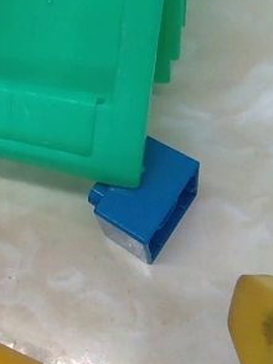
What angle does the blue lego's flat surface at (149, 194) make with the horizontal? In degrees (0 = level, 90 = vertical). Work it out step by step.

Normal (right, down, forward): [-0.05, -0.34, -0.94]
Up: [-0.06, -0.33, -0.94]
Result: 1°.

